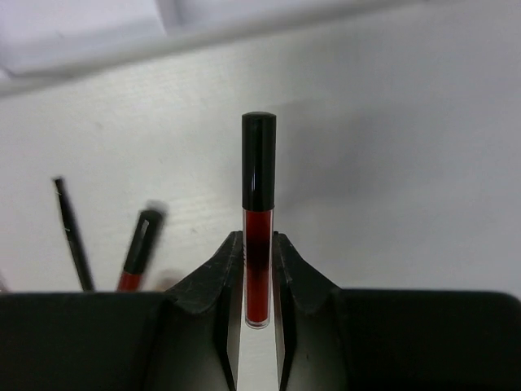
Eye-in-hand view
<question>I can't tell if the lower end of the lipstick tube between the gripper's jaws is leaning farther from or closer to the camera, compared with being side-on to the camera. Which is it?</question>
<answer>Farther</answer>
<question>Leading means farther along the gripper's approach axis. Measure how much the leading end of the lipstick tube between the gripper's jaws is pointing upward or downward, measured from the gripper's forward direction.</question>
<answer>60° up</answer>
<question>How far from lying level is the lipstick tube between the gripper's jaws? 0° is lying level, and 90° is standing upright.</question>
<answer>0°</answer>
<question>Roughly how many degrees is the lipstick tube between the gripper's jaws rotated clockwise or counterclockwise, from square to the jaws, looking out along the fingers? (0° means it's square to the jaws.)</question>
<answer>1° CW</answer>
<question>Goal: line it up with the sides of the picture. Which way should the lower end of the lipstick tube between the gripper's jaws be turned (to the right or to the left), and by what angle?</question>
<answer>0°</answer>
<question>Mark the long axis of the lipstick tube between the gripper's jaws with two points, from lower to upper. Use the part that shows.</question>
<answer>x=257, y=328 and x=258, y=112</answer>
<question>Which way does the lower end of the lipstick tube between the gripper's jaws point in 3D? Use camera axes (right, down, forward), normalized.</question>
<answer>x=-0.01, y=0.94, z=0.33</answer>
